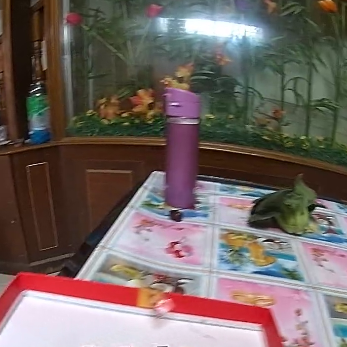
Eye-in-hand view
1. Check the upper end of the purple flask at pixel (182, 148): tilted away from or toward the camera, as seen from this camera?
toward
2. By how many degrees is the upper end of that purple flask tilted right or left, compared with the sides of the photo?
1° right
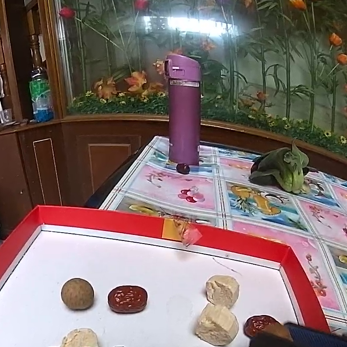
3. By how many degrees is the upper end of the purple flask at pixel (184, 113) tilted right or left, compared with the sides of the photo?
0°
